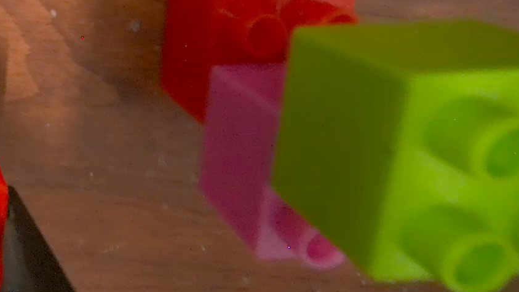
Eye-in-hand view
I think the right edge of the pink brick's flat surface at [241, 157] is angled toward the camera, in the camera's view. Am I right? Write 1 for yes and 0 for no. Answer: 1
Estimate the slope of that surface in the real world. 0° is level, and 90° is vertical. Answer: 87 degrees
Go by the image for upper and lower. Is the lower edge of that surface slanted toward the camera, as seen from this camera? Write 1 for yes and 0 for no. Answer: 0
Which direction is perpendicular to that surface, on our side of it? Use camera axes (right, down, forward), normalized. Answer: x=-0.78, y=0.20, z=-0.60
